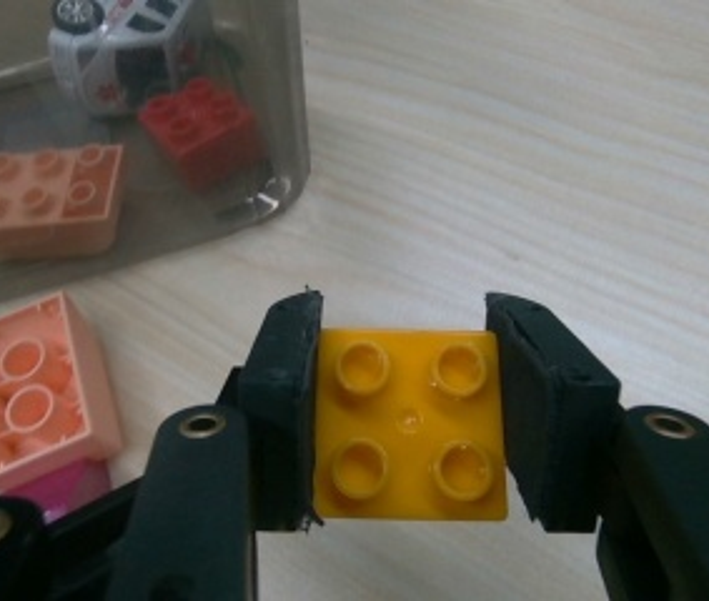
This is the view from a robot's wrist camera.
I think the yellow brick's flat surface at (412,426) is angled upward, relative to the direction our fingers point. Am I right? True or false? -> true
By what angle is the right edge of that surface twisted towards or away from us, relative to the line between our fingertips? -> 0 deg
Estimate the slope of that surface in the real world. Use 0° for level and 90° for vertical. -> 10 deg
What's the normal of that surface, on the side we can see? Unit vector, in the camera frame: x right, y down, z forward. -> (0.00, -0.32, -0.95)
